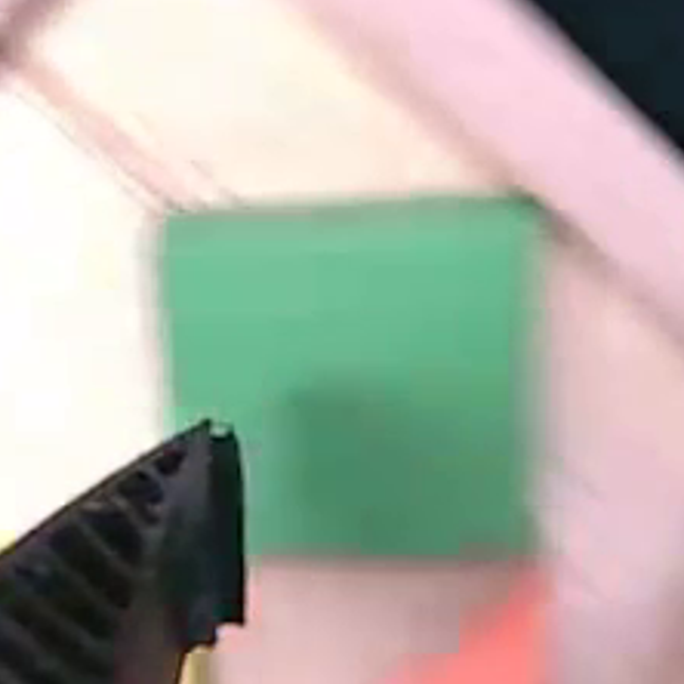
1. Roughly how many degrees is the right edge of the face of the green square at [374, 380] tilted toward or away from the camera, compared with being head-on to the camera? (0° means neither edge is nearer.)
0°
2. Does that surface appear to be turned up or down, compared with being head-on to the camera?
Down
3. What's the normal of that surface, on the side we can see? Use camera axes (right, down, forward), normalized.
(-0.02, 0.43, -0.90)
